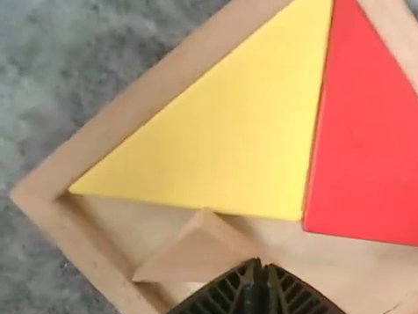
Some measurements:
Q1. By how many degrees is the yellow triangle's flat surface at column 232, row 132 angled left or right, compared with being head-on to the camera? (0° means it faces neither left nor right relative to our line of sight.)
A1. Left by 6°.

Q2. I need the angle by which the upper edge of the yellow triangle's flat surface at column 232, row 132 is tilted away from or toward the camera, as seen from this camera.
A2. Toward by 1°.

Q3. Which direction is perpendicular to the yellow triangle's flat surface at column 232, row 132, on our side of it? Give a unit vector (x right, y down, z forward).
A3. [-0.16, 0.08, -0.98]

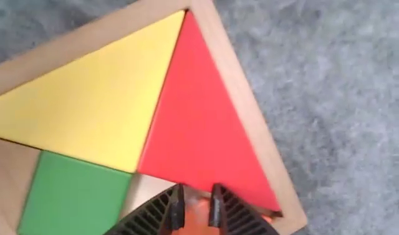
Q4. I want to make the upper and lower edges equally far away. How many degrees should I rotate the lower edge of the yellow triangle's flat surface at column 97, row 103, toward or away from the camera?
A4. Turn it away from the camera by 4°.

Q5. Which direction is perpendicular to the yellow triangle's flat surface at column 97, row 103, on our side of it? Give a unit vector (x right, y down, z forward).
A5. [0.17, -0.03, -0.98]

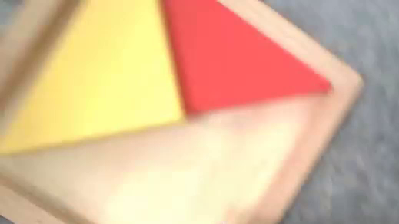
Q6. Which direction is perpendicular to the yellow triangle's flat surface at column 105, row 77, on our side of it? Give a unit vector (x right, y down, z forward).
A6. [-0.13, -0.19, -0.97]

